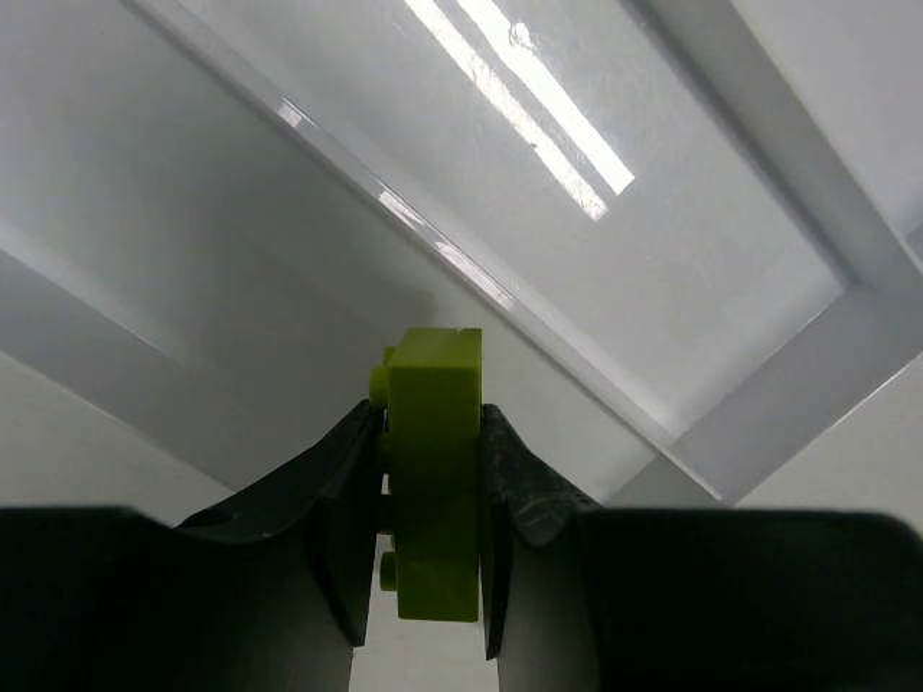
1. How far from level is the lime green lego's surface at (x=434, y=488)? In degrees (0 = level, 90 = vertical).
14 degrees
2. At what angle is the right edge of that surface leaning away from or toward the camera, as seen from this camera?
toward by 6 degrees
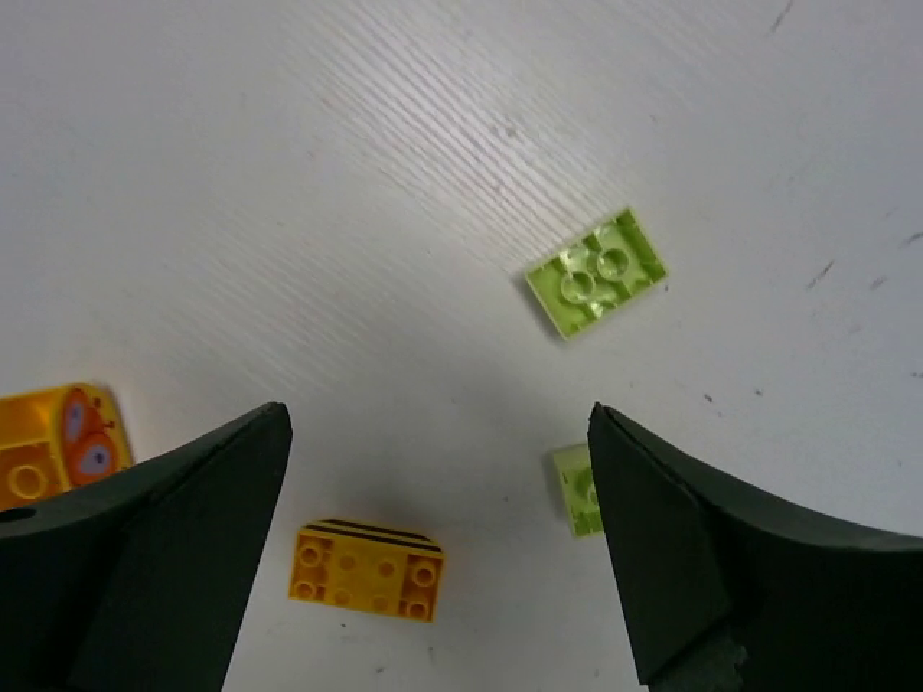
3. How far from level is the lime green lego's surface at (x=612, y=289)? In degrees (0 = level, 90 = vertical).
5 degrees
